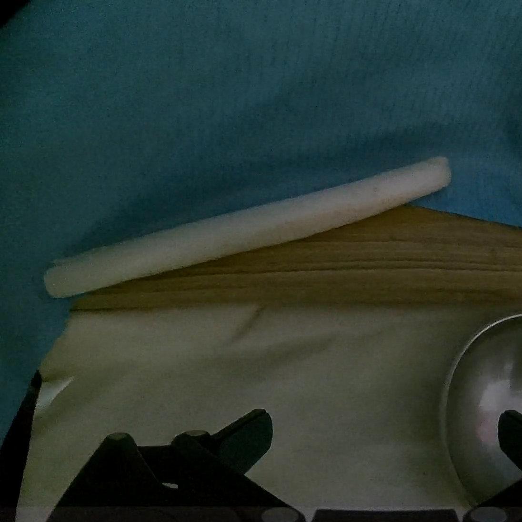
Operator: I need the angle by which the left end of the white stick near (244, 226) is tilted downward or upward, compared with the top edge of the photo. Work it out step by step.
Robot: Ends: left (48, 297); right (453, 187)
Result: 15 degrees downward
